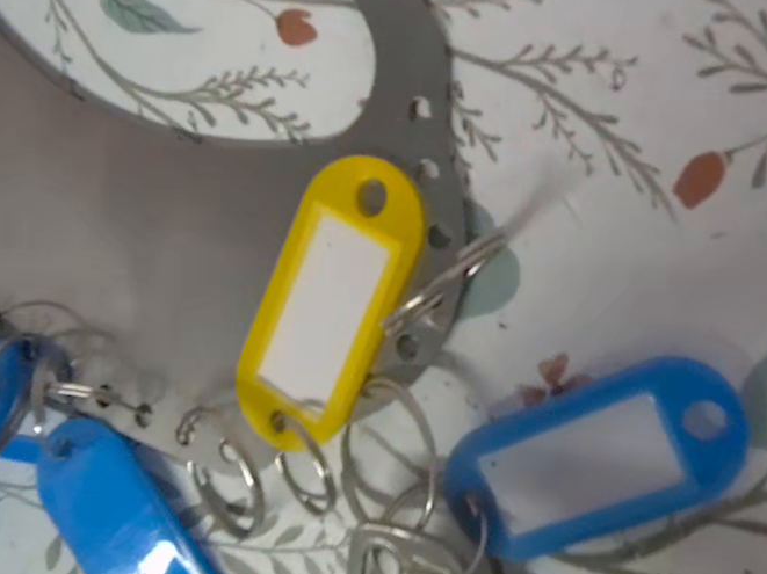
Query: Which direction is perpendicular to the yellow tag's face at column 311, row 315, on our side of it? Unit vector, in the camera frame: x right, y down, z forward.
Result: x=-0.44, y=0.04, z=-0.90
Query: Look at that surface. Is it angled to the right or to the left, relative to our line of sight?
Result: to the left
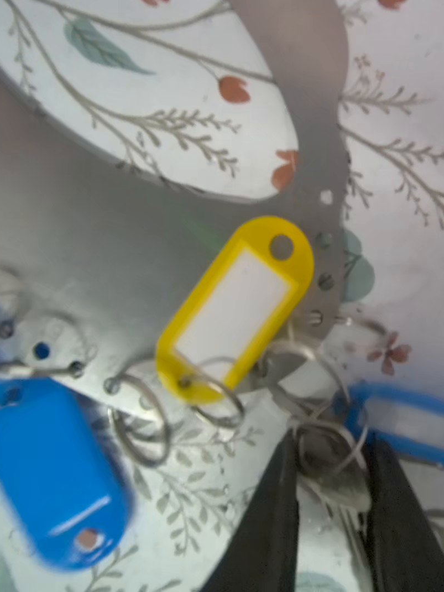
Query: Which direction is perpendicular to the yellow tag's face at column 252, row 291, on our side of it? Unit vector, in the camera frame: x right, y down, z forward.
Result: x=-0.27, y=0.13, z=-0.95
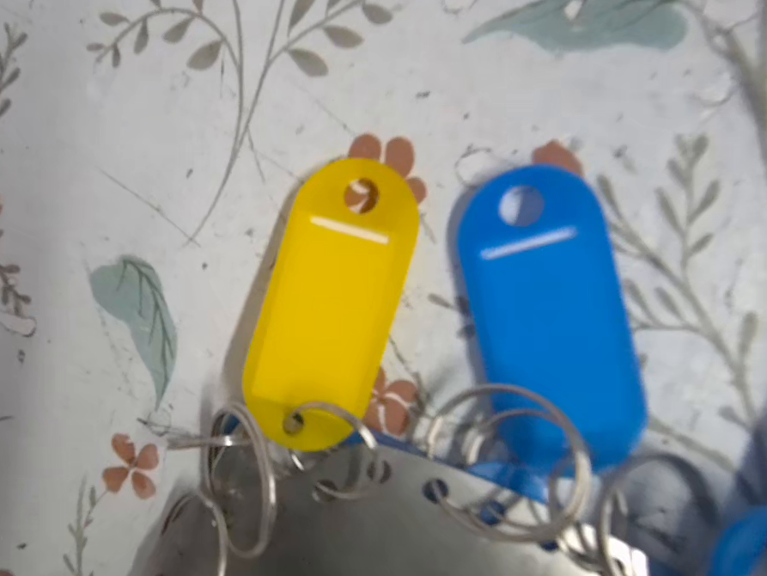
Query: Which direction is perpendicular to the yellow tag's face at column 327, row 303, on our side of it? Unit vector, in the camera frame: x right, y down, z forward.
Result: x=0.09, y=-0.16, z=-0.98
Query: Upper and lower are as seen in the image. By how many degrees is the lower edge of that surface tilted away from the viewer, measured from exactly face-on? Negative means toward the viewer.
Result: -8
